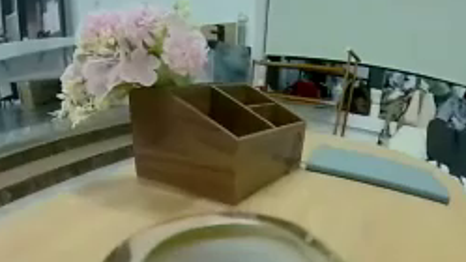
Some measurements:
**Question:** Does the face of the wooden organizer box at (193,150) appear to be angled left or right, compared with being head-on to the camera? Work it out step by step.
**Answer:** Normal (right, down, forward): x=-0.54, y=0.11, z=-0.83
Result: left

